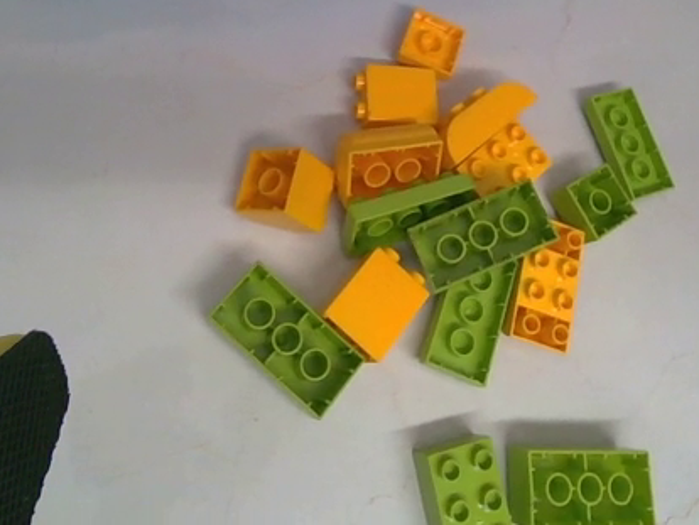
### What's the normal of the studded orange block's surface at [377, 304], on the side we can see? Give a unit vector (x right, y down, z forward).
[0.25, -0.14, -0.96]

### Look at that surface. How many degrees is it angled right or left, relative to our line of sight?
17° right

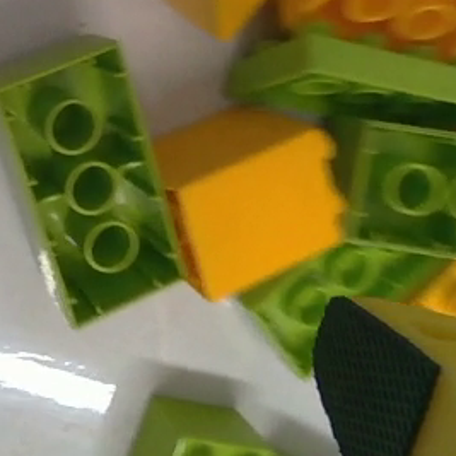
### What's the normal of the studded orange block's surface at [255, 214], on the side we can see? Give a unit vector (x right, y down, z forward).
[0.51, 0.34, -0.79]

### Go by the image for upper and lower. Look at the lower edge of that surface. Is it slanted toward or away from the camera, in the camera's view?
away from the camera

